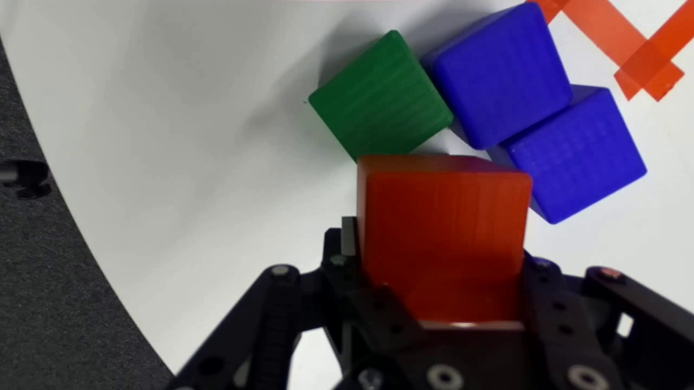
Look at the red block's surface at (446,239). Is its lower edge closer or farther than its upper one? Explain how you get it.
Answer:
Normal (right, down, forward): [-0.02, 0.23, -0.97]
Result: farther
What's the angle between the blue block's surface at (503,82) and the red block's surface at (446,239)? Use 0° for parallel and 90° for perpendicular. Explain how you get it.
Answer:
Normal (right, down, forward): [-0.02, 0.34, -0.94]
Other normal: [-0.02, 0.23, -0.97]
Result: 7°
